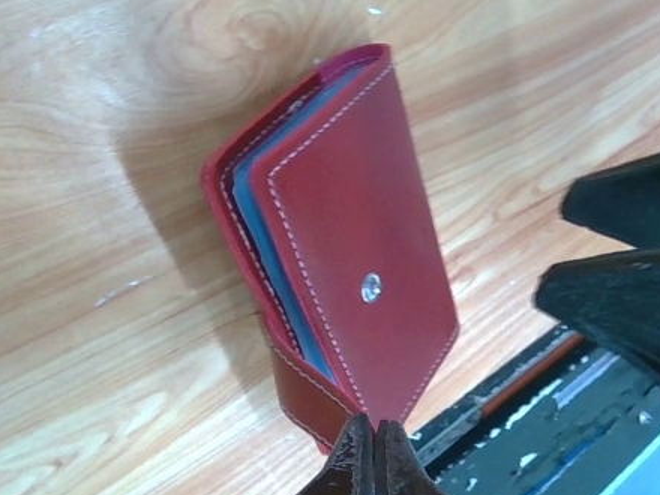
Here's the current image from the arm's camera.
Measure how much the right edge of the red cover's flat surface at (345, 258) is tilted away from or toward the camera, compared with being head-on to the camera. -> away from the camera by 50°
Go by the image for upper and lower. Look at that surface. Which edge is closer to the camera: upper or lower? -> the upper edge
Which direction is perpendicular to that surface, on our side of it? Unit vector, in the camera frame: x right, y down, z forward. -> x=0.74, y=0.11, z=-0.66
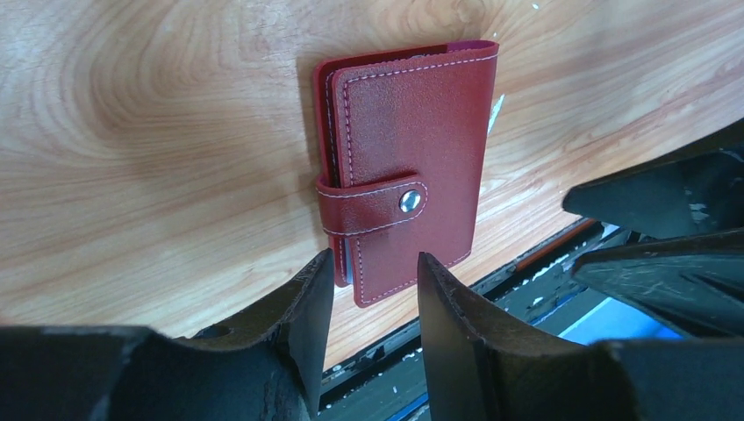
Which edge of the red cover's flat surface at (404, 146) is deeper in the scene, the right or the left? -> the right edge
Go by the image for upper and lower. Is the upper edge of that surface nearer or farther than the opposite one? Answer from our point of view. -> nearer
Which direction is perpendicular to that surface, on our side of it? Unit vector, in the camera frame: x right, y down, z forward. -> x=0.50, y=0.43, z=-0.75
